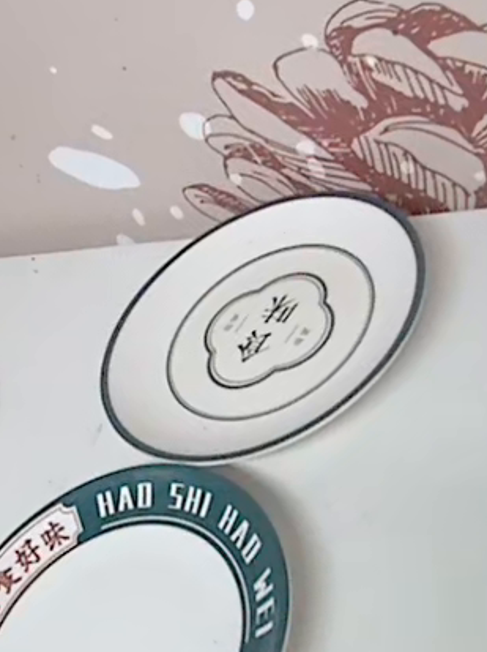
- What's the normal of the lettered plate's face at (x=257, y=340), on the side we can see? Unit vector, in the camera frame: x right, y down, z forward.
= (-0.41, -0.67, -0.62)
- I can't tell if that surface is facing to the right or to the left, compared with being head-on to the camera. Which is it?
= Left.
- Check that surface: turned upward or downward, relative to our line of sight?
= Up.
